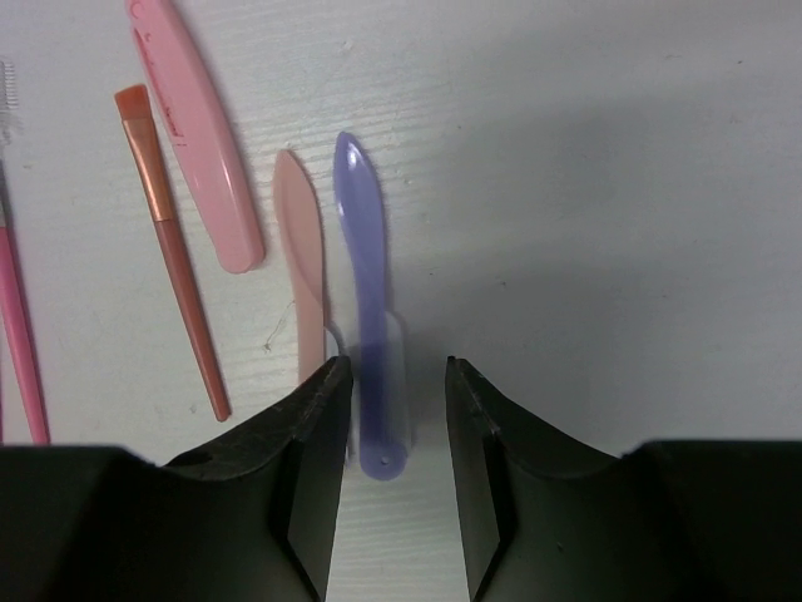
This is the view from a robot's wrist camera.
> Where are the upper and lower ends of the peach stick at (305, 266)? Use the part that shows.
(291, 149) and (319, 379)
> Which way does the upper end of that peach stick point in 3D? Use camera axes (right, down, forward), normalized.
[-0.07, -0.96, -0.25]
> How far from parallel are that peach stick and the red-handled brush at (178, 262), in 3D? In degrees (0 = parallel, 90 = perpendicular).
7°.
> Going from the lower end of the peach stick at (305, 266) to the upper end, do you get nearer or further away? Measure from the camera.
Nearer.
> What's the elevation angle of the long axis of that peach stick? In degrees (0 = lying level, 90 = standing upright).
1°.
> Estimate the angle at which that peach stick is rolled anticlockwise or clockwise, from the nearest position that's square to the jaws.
Anticlockwise by 4°.
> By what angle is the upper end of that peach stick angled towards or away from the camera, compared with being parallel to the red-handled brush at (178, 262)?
Towards by 2°.
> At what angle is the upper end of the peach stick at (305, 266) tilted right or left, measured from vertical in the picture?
Left by 7°.
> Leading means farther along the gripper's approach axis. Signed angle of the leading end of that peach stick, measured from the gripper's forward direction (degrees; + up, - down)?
56
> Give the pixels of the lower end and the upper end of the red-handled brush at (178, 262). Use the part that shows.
(225, 420) and (127, 86)
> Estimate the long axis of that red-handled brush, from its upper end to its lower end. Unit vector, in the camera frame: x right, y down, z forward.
[0.18, 0.95, 0.24]
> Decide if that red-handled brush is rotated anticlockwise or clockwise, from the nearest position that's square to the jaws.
Anticlockwise.
